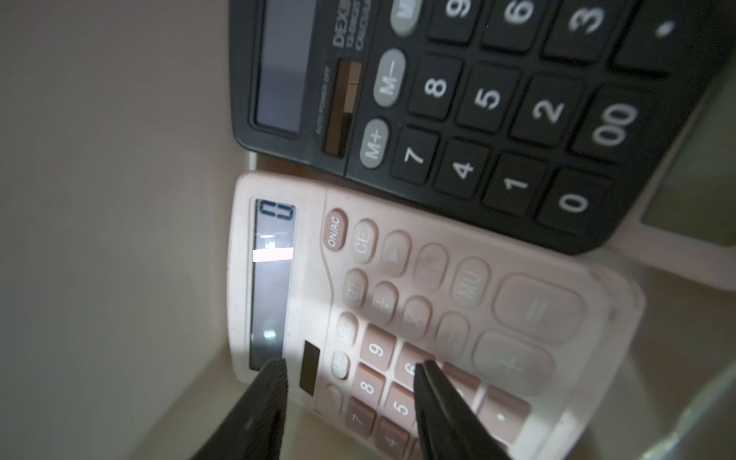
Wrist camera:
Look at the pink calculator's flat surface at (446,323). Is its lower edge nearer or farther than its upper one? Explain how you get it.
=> Normal (right, down, forward): (-0.36, 0.24, -0.90)
Result: farther
